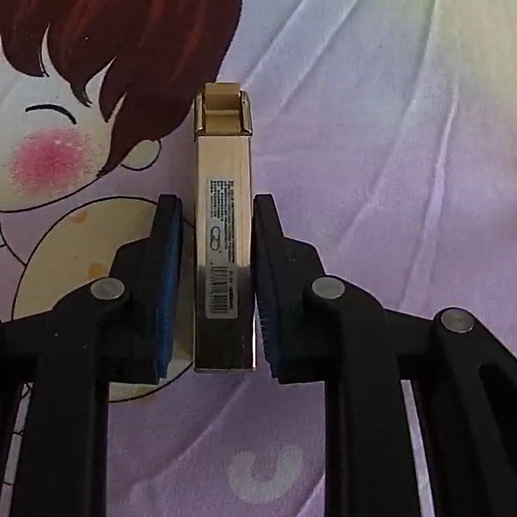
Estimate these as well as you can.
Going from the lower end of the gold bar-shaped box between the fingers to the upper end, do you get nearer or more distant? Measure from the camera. more distant
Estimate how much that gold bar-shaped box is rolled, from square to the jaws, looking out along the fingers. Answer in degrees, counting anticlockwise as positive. -3
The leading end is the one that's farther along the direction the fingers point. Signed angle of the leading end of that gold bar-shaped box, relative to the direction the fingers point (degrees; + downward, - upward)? -47
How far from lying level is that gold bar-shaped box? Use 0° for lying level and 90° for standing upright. 0°
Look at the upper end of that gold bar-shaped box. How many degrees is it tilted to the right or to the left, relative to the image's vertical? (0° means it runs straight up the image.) right by 1°
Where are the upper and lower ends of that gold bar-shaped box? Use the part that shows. 227,83 and 220,371
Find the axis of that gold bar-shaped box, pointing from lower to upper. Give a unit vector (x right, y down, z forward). [0.00, -0.99, 0.11]
